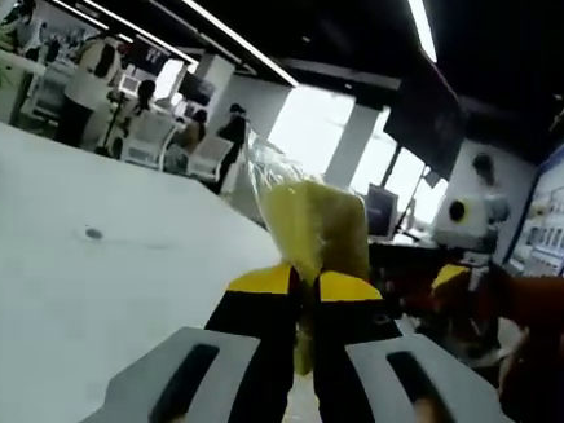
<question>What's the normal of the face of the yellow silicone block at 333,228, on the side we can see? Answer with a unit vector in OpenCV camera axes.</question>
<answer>[0.65, -0.02, -0.76]</answer>
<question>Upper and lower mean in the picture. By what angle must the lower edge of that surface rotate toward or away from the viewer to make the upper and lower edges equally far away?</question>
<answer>0°</answer>
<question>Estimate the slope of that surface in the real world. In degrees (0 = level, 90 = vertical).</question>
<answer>63°</answer>
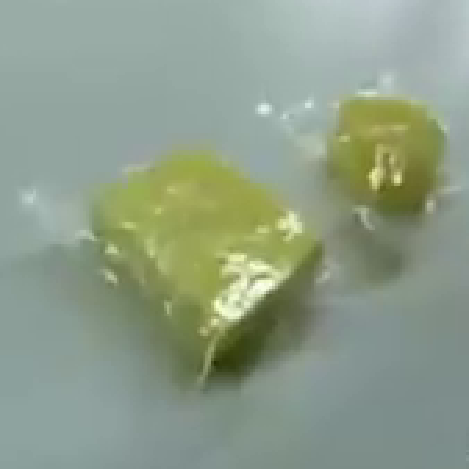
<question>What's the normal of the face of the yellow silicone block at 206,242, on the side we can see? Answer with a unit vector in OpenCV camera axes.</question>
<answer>[0.27, -0.65, -0.71]</answer>
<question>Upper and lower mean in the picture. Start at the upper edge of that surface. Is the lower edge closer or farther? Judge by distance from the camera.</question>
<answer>Closer</answer>
